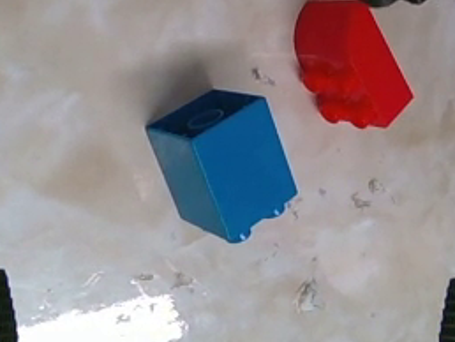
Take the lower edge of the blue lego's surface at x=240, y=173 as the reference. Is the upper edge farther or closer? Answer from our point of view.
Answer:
Closer.
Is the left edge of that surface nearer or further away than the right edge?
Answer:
Nearer.
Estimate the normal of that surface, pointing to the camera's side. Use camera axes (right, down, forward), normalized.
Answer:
[0.56, 0.17, -0.81]
